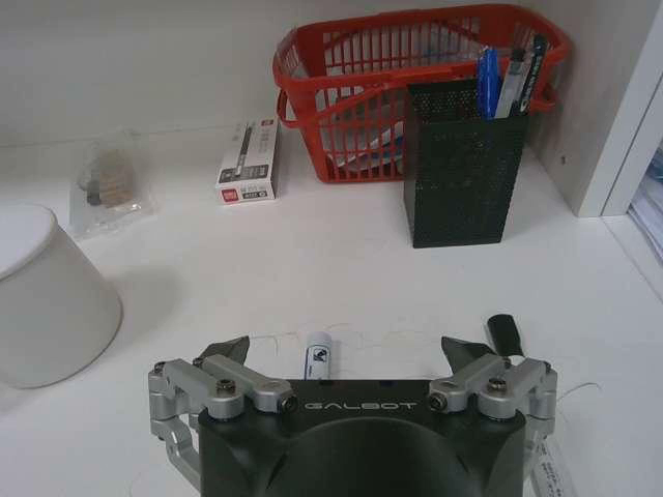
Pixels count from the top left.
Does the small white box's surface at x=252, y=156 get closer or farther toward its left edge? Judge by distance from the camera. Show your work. Normal (right, down, forward): [-0.10, -0.73, -0.68]
Result: Farther
